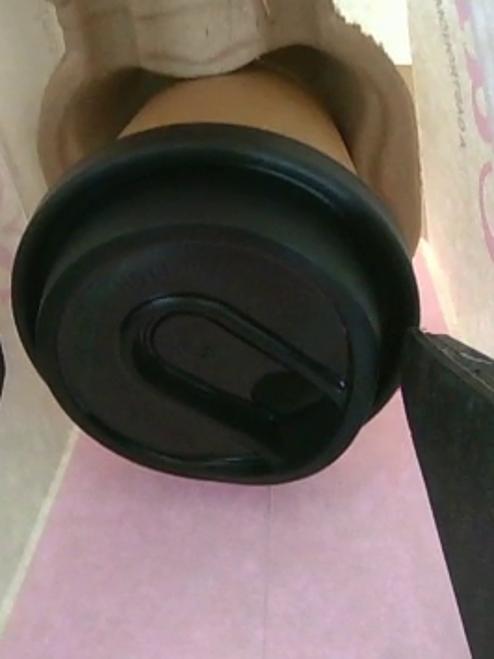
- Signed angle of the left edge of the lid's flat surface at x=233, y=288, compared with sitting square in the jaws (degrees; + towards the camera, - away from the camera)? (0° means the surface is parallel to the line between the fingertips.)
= -5
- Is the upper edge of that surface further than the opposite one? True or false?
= False
